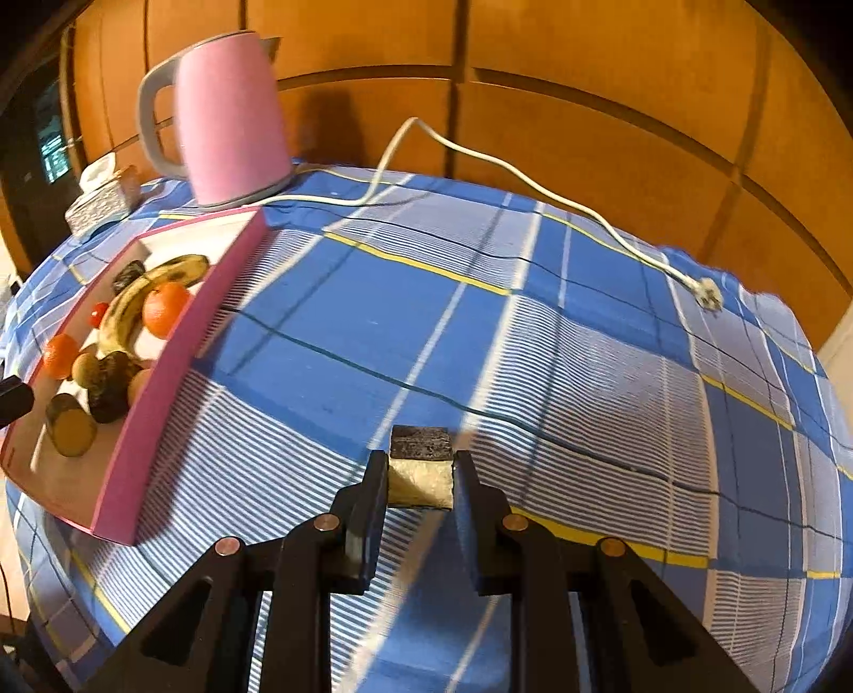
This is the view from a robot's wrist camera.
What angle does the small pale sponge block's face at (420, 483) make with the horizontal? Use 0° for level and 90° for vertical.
36°.

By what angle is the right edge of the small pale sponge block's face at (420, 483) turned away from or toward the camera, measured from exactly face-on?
Away from the camera by 1°.

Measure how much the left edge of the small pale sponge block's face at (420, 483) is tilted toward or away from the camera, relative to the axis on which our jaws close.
0°.

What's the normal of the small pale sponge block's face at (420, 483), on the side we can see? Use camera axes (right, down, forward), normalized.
[0.03, -0.10, -0.99]

